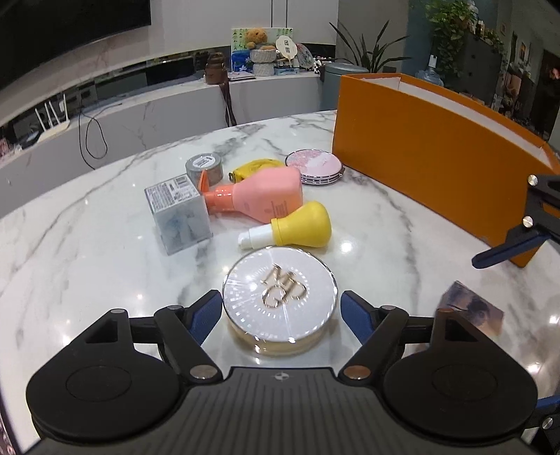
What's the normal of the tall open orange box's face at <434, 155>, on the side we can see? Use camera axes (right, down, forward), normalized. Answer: [-0.70, 0.49, -0.53]
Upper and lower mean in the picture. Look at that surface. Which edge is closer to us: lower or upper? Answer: Upper.
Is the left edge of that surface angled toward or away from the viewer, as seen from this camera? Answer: Away.
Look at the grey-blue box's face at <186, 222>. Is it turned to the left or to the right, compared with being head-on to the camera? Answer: Right.
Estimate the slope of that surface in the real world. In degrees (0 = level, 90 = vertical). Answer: 87°.
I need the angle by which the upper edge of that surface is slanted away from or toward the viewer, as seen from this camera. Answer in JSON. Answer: {"direction": "toward", "degrees": 33}
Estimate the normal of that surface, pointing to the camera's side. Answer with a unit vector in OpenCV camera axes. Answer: [0.55, 0.54, -0.64]
